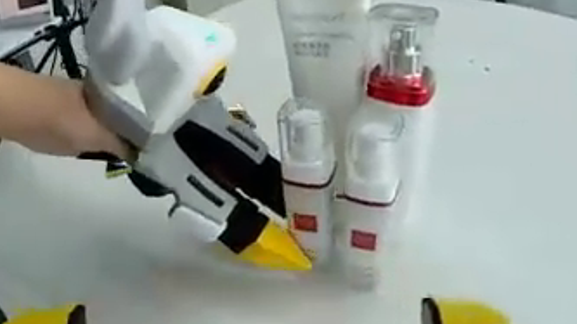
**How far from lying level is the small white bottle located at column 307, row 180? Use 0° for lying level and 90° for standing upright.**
82 degrees

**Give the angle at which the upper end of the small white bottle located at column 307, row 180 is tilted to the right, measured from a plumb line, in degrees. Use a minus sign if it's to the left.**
0

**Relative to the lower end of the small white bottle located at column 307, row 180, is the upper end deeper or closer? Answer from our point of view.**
Closer

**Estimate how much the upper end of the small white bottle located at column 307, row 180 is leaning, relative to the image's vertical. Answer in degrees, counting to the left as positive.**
4

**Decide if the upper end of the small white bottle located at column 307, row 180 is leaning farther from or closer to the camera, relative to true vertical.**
Farther from the camera

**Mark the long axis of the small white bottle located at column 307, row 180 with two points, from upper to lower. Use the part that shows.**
column 301, row 98 and column 312, row 263

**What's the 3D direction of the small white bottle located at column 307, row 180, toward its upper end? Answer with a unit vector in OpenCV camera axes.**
x=-0.09, y=-0.87, z=-0.48

